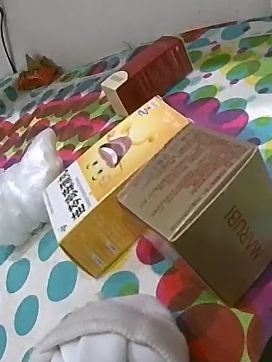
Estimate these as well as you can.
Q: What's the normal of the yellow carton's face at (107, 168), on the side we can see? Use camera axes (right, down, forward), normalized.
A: [-0.52, -0.66, -0.55]
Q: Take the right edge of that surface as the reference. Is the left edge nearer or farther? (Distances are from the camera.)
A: farther
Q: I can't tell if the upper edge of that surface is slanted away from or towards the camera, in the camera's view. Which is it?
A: away
